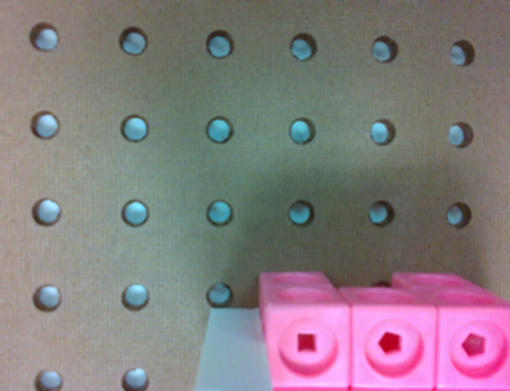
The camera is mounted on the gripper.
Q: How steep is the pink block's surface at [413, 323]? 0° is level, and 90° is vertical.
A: 6 degrees
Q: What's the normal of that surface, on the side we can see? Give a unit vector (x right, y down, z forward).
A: x=0.05, y=-0.04, z=-1.00
